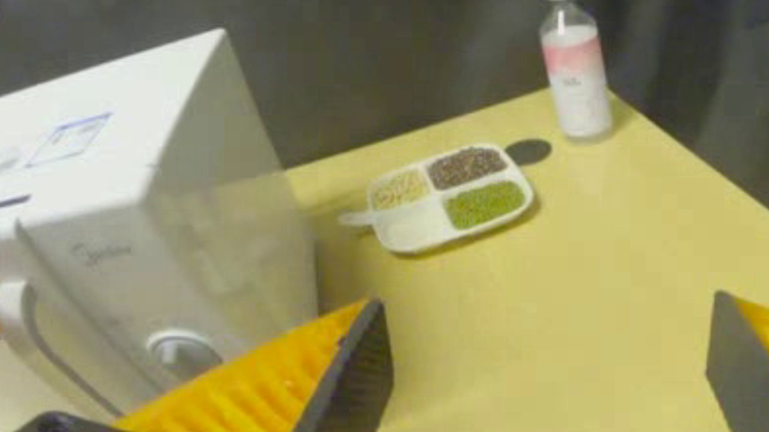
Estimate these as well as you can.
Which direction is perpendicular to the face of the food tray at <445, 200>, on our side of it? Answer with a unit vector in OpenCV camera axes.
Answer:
(-0.35, -0.71, -0.61)
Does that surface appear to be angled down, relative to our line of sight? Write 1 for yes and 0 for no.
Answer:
0
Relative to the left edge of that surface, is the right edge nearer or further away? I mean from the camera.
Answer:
Nearer.
